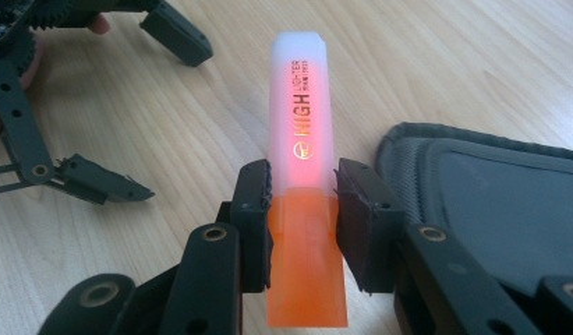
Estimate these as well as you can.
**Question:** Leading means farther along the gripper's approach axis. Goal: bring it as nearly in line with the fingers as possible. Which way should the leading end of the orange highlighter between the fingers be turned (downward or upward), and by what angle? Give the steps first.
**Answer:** Ends: upper 297,31; lower 308,326
Axis, lower to upper (right, down, forward): [-0.01, -0.92, 0.40]
Fingers: [-0.04, -0.30, 0.95]
Result: turn it 49 degrees down

